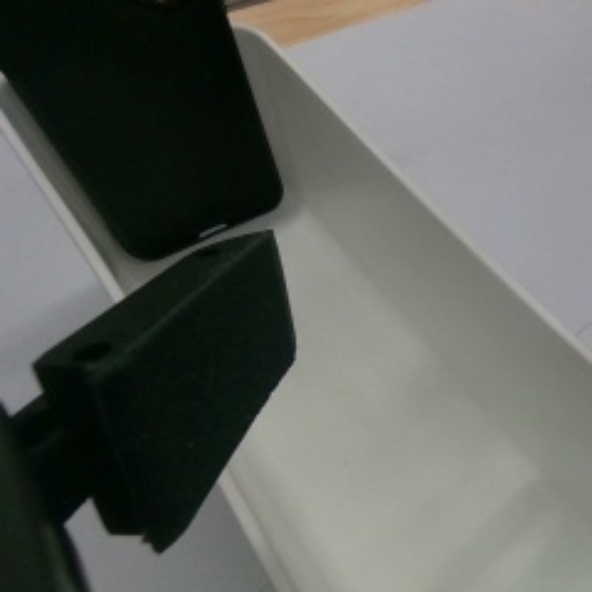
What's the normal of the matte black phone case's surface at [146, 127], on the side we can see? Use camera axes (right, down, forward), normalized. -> [0.43, 0.59, -0.68]
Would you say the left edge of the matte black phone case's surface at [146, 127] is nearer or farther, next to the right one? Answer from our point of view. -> Nearer
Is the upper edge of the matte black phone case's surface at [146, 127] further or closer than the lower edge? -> Closer
